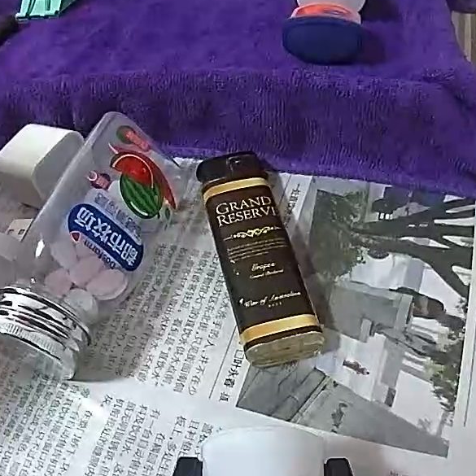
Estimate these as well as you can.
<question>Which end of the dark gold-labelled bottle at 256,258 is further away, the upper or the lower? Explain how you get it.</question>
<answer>Ends: lower 287,363; upper 224,154
Axis, upper to lower (right, down, forward): (0.22, 0.76, -0.61)
Result: upper</answer>
